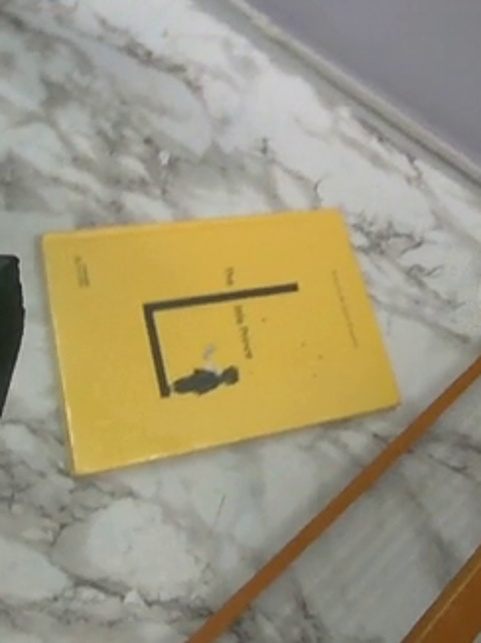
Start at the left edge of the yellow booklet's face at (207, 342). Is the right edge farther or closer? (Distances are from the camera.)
farther
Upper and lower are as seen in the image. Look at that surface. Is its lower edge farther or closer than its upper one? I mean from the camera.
closer
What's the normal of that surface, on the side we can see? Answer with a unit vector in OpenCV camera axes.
x=0.31, y=-0.32, z=-0.90
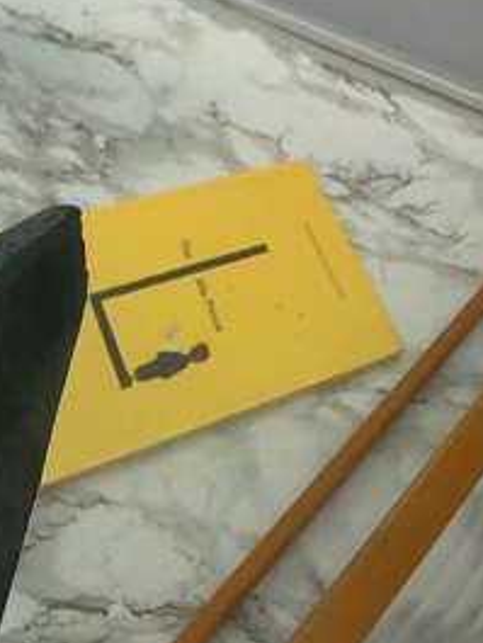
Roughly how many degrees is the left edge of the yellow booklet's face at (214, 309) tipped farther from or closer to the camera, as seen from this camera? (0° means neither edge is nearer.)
closer to the camera by 8 degrees
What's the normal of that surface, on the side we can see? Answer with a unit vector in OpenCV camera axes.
x=0.15, y=-0.45, z=-0.88
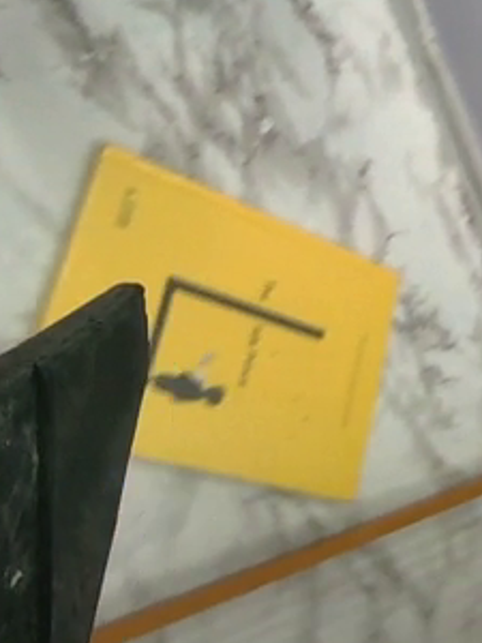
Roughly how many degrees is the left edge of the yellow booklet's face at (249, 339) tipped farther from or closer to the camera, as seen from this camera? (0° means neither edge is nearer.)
closer to the camera by 32 degrees
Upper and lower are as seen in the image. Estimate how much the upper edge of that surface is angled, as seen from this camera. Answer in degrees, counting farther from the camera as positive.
0
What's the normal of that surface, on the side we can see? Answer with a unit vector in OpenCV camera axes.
x=0.52, y=-0.02, z=-0.86
